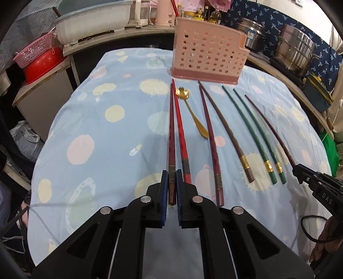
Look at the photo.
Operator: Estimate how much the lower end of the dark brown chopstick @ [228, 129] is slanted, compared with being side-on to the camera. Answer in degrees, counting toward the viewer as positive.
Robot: 36
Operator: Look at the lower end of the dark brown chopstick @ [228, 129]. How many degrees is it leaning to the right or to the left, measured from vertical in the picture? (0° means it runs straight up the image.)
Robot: To the right by 28°.
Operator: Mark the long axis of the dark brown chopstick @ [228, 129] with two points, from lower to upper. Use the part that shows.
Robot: [252, 182] and [198, 80]
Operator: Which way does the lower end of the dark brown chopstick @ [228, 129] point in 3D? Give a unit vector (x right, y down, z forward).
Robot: x=0.19, y=0.80, z=-0.57
